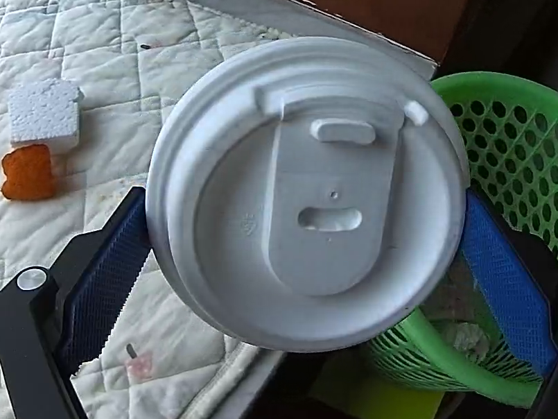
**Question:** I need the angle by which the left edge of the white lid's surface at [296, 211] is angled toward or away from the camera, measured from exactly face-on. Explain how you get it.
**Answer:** Normal (right, down, forward): (0.08, 0.37, -0.92)
Result: 8° toward the camera

